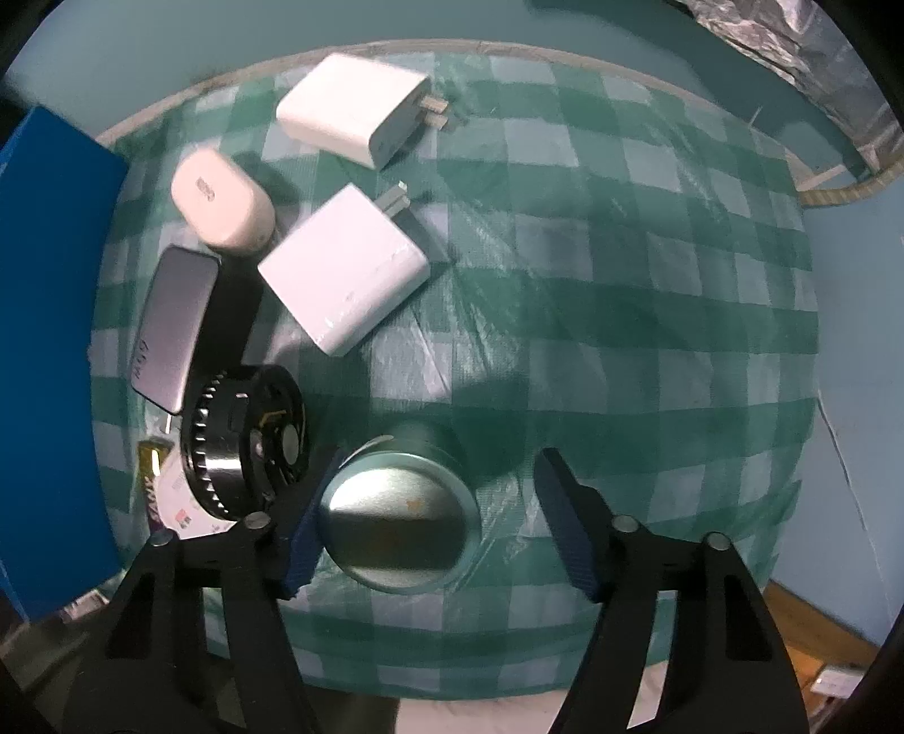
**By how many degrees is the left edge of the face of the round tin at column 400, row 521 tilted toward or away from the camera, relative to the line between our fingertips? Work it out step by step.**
Normal (right, down, forward): x=0.00, y=-0.01, z=-1.00
Line between the fingertips: x=1.00, y=0.00, z=0.04
Result: away by 2°

